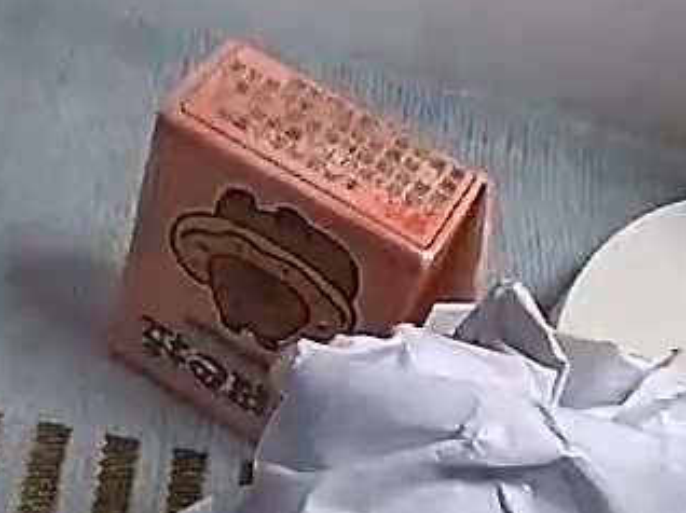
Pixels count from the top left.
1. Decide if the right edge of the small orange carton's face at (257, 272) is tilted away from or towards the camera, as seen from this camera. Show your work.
Normal (right, down, forward): x=-0.43, y=0.60, z=-0.68
Result: Towards.
